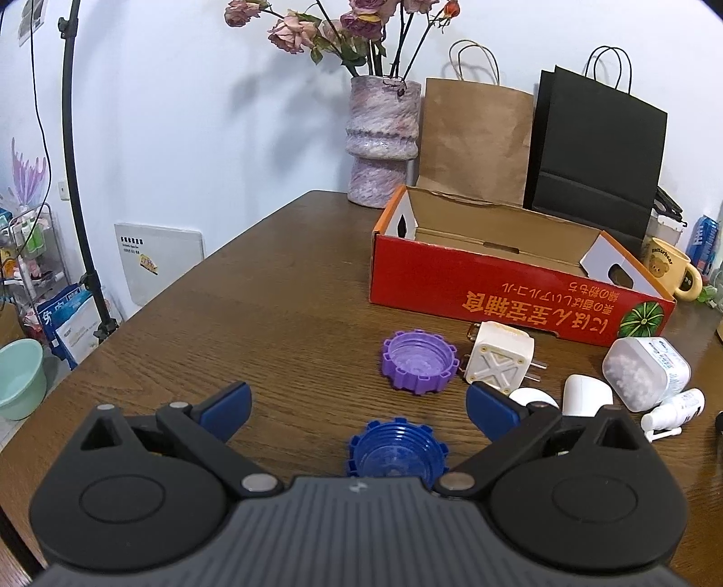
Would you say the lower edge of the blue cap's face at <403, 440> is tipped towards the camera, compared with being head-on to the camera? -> yes
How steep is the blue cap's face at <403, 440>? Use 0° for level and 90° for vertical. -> 12 degrees
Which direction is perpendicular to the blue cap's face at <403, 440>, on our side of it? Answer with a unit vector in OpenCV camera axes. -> [-0.01, -0.75, -0.66]
